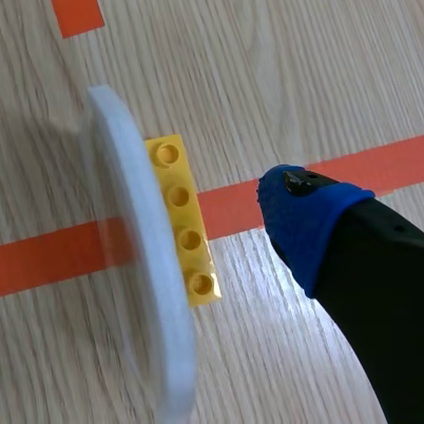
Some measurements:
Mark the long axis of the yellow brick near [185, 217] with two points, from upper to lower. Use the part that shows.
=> [165, 135] and [206, 303]
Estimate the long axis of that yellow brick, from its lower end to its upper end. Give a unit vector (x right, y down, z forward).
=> (-0.24, -0.97, 0.00)
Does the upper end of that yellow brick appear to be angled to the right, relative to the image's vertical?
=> No.
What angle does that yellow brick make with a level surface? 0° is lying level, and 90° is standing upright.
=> 1°.
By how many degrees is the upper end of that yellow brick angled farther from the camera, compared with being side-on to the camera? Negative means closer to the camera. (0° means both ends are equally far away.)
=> 0
